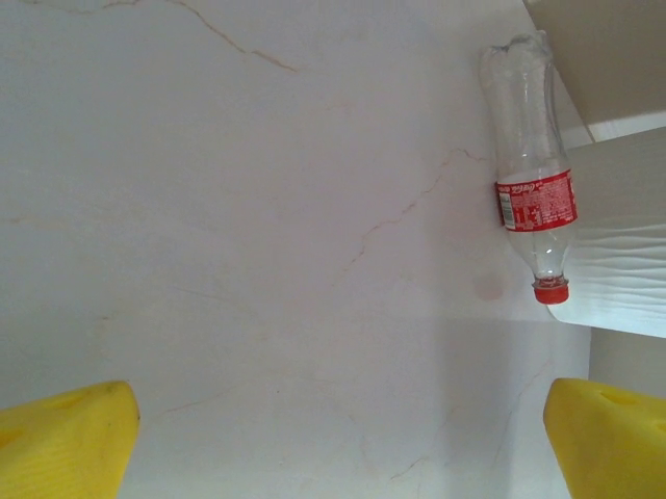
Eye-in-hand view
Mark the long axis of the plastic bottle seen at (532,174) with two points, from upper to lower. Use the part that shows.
(512,37) and (551,304)

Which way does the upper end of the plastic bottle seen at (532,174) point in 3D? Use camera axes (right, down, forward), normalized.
[-0.22, -0.96, -0.17]

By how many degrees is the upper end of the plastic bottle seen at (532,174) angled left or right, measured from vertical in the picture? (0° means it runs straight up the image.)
Left by 8 deg.

